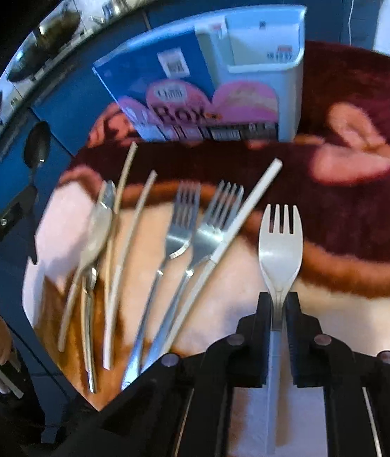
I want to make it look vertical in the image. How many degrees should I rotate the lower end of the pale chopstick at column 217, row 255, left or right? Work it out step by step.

Ends: lower column 161, row 354; upper column 280, row 160
Result: turn it 31° right

